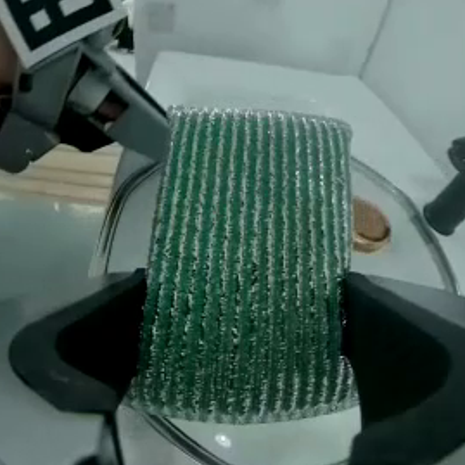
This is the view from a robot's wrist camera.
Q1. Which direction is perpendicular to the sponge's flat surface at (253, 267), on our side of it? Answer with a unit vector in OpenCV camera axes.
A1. [0.00, -0.12, -0.99]

